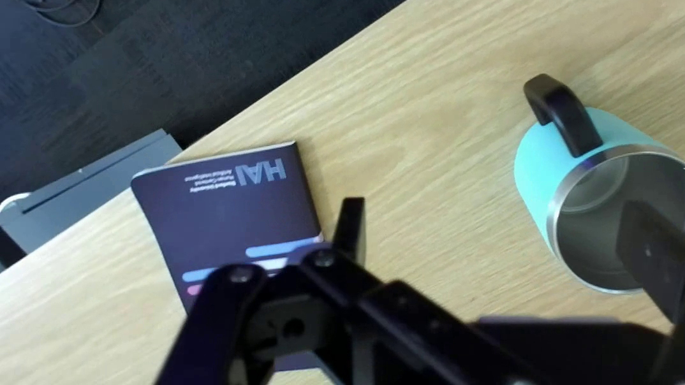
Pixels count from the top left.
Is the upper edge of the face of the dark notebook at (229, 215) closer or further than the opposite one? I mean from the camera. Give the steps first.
Normal (right, down, forward): x=-0.14, y=0.41, z=-0.90
Result: closer
